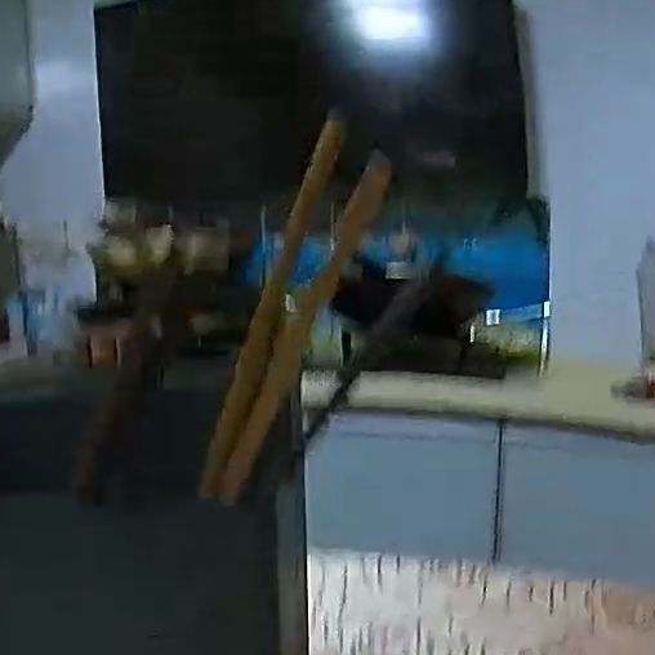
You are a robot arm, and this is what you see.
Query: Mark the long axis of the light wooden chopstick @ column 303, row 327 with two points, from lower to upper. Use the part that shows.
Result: column 223, row 502 and column 386, row 157
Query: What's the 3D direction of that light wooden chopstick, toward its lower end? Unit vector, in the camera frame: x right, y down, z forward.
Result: x=-0.38, y=0.80, z=0.46
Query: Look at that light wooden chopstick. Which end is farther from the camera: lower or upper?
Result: the lower end
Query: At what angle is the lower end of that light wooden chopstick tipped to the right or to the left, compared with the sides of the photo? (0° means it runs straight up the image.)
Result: to the left by 25°
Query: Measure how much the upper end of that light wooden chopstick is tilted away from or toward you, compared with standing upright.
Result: toward me by 31°
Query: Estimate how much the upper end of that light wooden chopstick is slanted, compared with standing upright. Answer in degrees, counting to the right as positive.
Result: 25
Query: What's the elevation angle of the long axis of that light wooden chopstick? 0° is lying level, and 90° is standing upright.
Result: 53°
